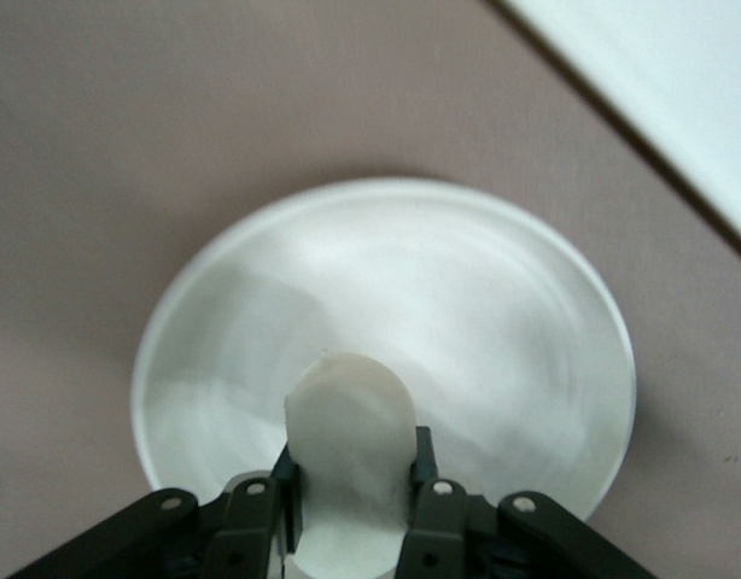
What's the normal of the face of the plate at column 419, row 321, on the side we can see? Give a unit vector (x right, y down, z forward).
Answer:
[0.01, 0.28, -0.96]
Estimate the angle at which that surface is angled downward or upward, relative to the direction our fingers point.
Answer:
Down by 12 degrees.
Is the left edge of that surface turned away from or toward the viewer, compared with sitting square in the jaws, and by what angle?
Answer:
Toward by 3 degrees.
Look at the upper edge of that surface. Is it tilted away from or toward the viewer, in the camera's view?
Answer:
Toward.
